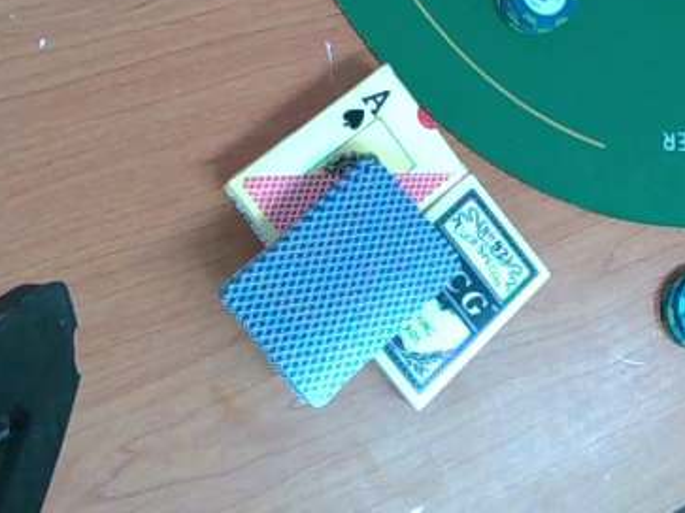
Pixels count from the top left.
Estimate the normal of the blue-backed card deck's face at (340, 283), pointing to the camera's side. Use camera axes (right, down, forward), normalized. [0.23, 0.10, -0.97]
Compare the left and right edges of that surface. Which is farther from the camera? right
